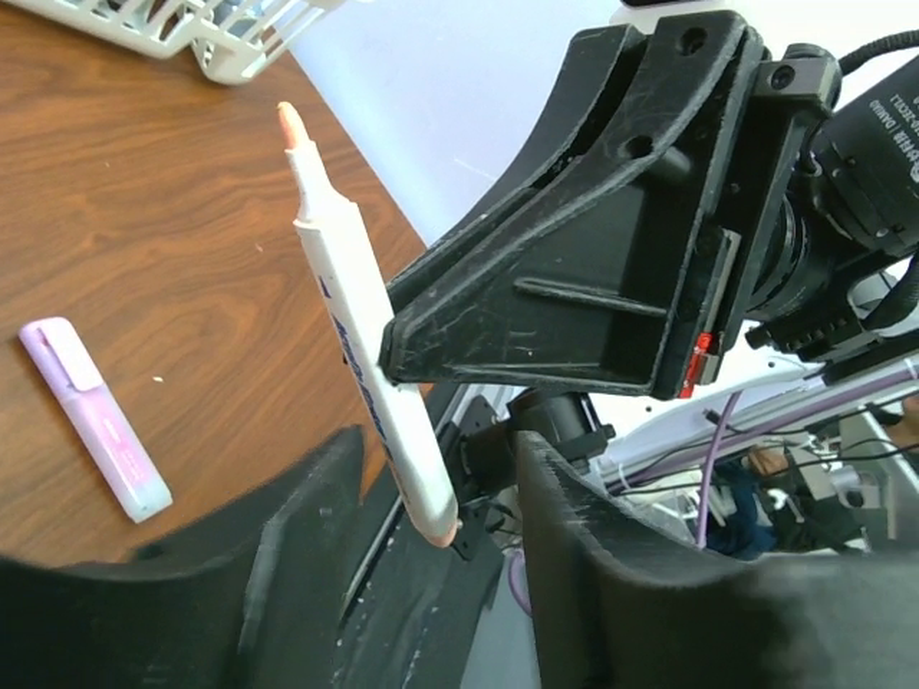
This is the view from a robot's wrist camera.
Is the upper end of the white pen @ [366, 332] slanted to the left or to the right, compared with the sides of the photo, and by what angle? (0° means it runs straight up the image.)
To the left by 20 deg.
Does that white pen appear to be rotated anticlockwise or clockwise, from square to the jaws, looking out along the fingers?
Anticlockwise.
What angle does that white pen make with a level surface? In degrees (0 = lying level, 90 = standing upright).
24 deg.
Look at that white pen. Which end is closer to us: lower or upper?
The upper end.
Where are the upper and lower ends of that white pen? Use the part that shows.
[283, 103] and [445, 546]
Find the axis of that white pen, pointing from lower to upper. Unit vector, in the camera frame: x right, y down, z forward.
x=-0.23, y=-0.84, z=-0.49
